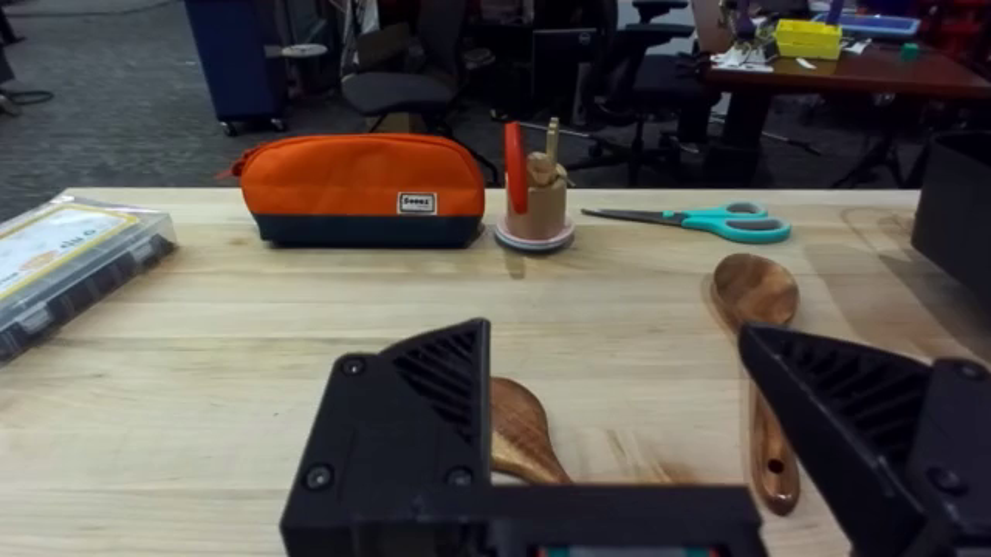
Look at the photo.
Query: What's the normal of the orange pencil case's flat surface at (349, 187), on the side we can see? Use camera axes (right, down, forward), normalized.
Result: x=0.02, y=0.23, z=-0.97
